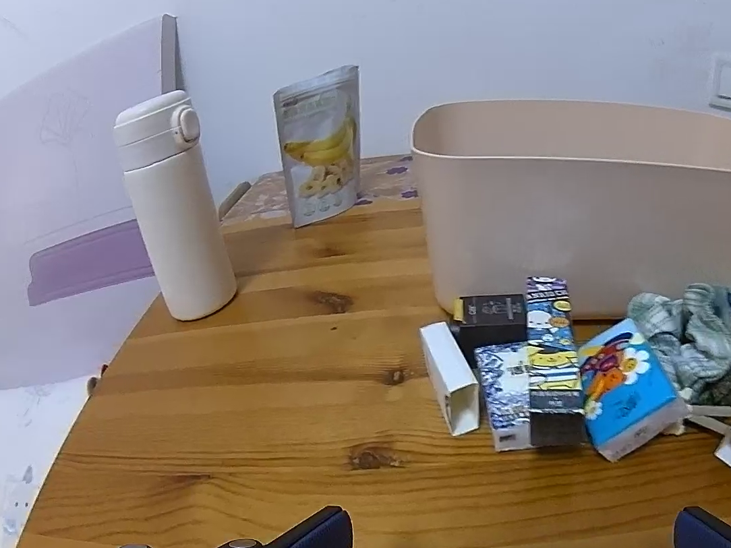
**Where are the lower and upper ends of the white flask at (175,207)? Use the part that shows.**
(206,315) and (154,97)

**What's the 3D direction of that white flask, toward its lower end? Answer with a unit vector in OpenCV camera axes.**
x=0.11, y=0.87, z=0.49

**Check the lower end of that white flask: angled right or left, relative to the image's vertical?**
Right

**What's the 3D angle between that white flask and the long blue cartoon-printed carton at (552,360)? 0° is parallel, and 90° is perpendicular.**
89°

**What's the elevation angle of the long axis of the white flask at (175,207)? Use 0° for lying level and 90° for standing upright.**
87°

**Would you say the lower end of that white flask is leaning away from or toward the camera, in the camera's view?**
Away from the camera

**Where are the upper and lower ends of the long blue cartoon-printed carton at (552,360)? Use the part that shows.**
(545,275) and (558,445)

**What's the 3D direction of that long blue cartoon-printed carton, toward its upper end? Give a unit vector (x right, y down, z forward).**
x=0.24, y=-0.52, z=0.82

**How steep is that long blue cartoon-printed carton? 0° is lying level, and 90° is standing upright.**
2°

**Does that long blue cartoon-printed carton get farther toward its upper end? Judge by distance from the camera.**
Yes

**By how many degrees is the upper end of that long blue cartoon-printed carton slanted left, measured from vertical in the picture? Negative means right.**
4

